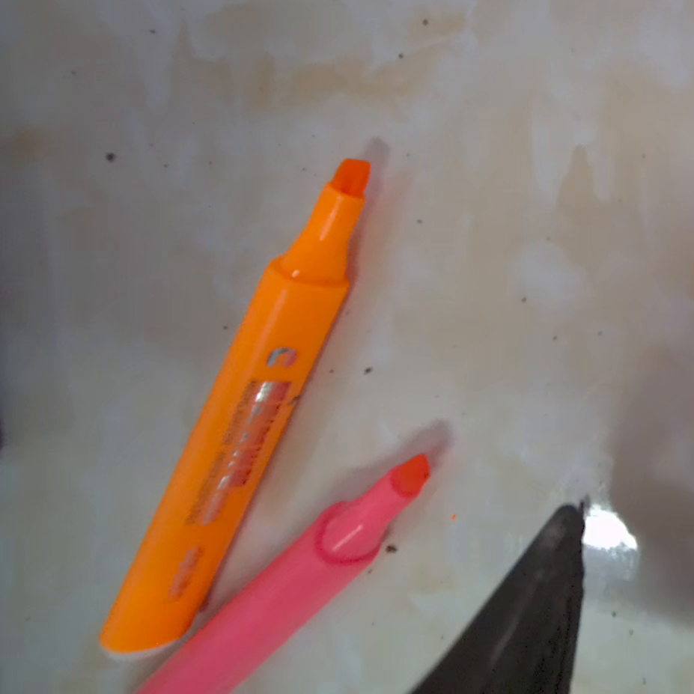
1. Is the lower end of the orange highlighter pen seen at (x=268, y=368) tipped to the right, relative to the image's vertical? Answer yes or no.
no
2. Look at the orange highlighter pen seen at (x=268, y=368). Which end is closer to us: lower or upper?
upper
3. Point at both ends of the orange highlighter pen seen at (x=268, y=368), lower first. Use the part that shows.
(x=131, y=655) and (x=366, y=162)
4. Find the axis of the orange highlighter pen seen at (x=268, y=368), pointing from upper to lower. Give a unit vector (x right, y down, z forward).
[-0.32, 0.82, 0.47]
